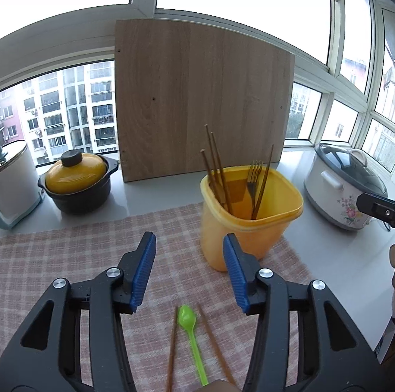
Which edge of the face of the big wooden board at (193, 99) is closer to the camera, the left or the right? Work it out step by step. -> Normal (right, down, forward): (0.39, 0.53, -0.75)
Result: the left edge
